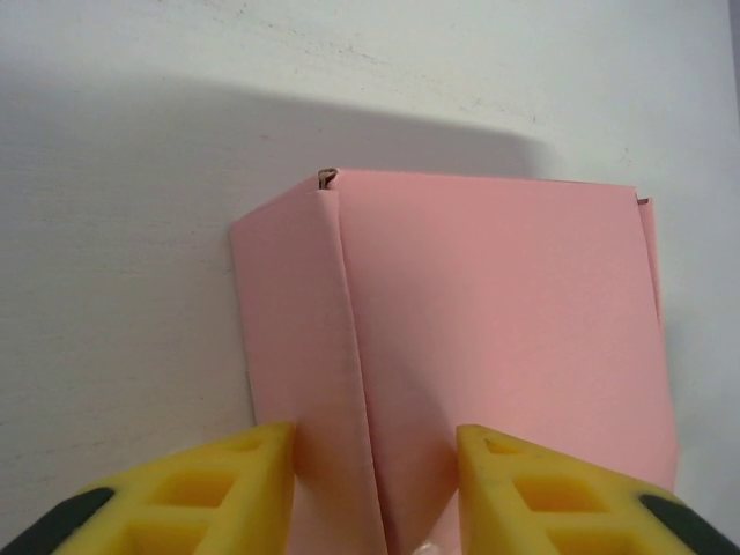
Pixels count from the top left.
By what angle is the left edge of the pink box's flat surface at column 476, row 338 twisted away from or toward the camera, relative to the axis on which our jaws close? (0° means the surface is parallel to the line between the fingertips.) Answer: 38° toward
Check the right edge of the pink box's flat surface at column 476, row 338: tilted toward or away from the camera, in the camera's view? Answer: Away
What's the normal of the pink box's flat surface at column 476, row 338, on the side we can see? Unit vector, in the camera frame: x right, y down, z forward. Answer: [0.61, -0.11, -0.78]
